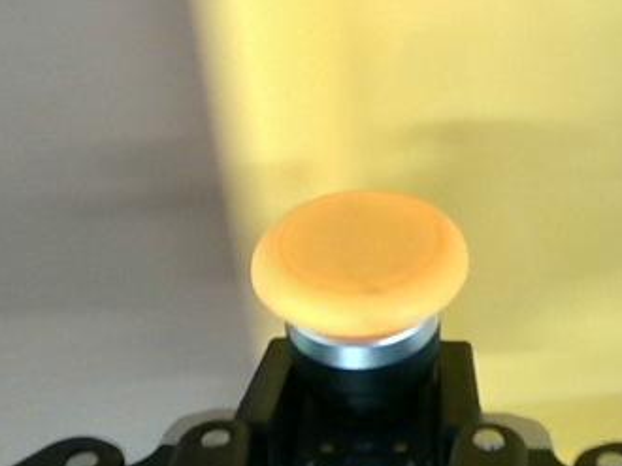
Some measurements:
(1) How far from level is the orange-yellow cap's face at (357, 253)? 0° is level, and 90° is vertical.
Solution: 80°
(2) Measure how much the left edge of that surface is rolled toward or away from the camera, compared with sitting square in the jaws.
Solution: 3° toward
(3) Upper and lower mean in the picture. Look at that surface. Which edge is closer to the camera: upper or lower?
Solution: lower
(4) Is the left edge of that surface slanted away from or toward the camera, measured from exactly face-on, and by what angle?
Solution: 0°
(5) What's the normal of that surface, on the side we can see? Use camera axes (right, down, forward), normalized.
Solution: [-0.04, -0.72, -0.69]
